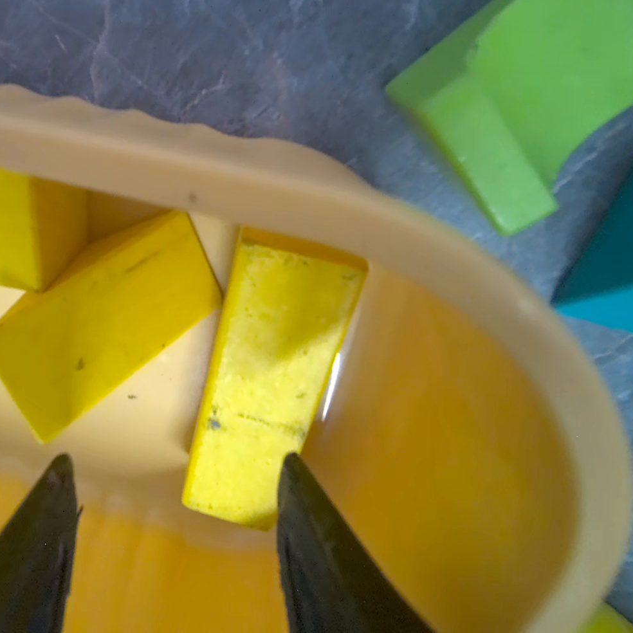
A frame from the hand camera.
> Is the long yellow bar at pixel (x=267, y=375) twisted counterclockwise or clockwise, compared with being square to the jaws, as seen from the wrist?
clockwise
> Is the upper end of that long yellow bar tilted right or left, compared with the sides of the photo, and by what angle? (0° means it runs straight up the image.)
18 degrees right
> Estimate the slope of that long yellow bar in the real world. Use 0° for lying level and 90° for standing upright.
1 degree
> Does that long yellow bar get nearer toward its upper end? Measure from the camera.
yes
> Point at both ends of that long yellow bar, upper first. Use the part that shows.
(x=311, y=241) and (x=218, y=524)
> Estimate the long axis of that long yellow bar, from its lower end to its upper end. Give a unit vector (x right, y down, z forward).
(0.32, -0.80, -0.51)
